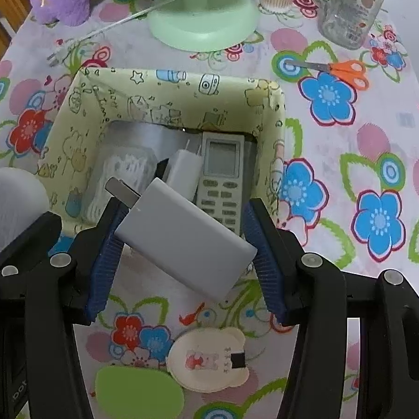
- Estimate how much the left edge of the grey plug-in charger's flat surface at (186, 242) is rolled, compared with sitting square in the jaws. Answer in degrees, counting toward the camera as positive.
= -3
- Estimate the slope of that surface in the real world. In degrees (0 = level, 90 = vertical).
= 12°.
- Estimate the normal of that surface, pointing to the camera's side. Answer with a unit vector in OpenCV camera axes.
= (0.04, 0.00, -1.00)
